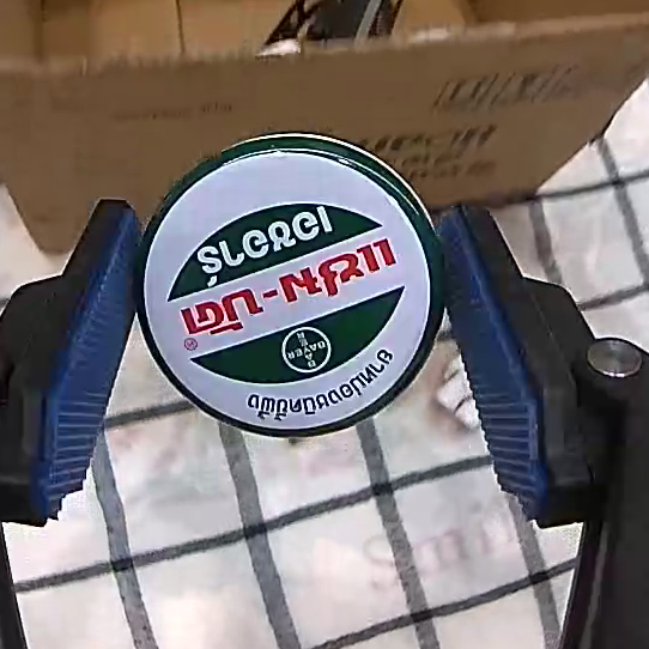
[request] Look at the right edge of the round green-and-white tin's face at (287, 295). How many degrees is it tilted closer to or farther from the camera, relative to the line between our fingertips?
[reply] 5 degrees closer
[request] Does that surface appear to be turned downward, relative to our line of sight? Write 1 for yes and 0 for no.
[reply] 1
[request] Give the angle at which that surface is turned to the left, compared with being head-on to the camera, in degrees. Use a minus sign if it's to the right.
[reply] 4
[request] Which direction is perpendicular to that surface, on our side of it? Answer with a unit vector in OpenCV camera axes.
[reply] (-0.02, 0.22, -0.98)
